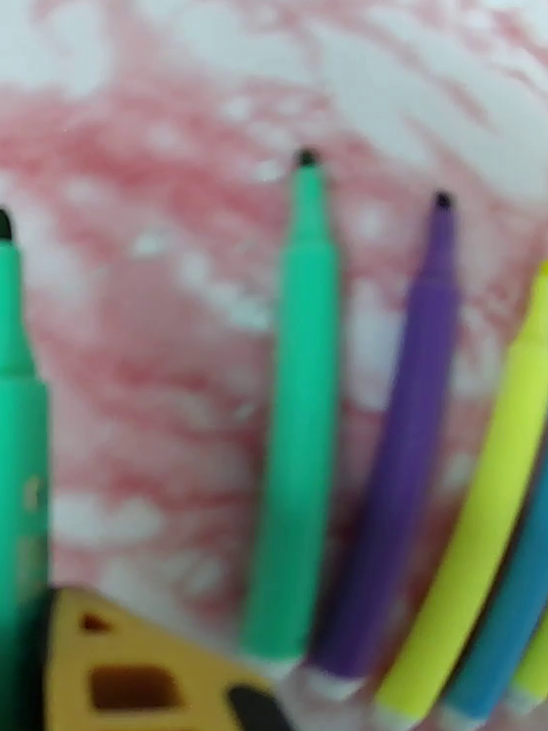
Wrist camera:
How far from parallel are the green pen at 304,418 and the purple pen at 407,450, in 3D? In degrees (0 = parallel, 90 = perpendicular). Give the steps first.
Ends: upper 306,150; lower 264,678
Axis, lower to upper (right, down, forward): (0.05, -0.98, 0.17)
Other ends: upper 444,192; lower 322,694
Other axis, lower to upper: (0.23, -0.96, 0.18)
Result: 11°
